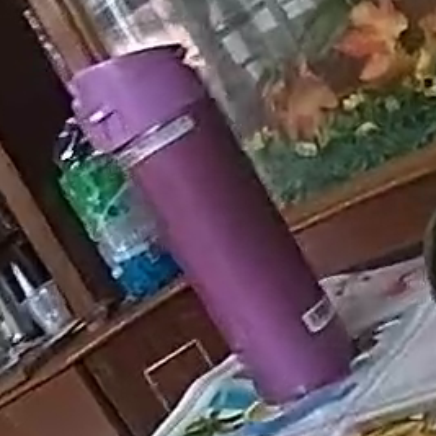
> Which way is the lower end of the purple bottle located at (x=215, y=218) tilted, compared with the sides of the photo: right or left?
right
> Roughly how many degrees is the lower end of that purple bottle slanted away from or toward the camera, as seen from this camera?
4° away from the camera
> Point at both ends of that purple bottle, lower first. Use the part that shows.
(x=322, y=389) and (x=111, y=50)
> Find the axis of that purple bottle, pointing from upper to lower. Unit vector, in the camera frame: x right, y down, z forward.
[0.53, 0.85, 0.06]
